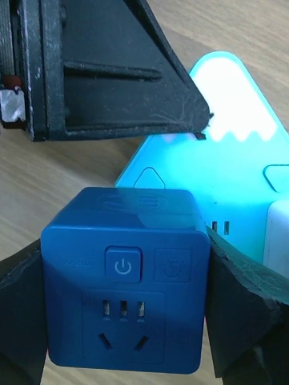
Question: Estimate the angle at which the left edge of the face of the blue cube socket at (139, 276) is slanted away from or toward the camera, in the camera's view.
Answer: away by 3 degrees

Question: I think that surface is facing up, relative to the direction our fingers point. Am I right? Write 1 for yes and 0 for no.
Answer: 1

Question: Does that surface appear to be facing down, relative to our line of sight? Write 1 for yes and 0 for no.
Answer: 1

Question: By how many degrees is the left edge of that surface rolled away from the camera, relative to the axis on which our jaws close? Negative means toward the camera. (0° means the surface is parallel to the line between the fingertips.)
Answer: 2

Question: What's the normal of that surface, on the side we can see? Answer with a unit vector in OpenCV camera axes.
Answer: (-0.04, 0.18, -0.98)

